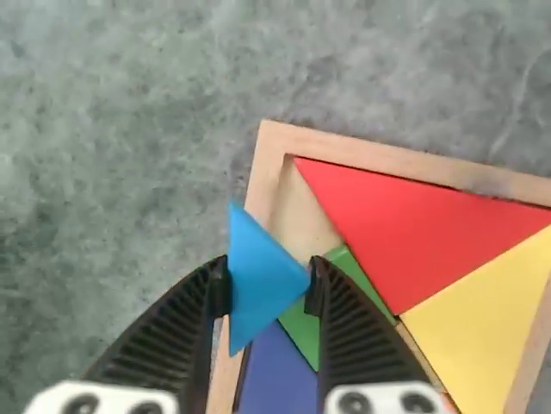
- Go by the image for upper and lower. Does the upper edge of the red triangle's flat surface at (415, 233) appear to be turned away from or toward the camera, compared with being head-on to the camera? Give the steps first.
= Normal (right, down, forward): (-0.02, 0.14, -0.99)
Result: Toward.
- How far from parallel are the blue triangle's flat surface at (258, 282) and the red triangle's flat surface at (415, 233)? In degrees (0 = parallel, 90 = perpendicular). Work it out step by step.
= Normal (right, down, forward): (-0.05, 0.17, -0.98)
Other normal: (-0.02, 0.14, -0.99)
Result: 2°.
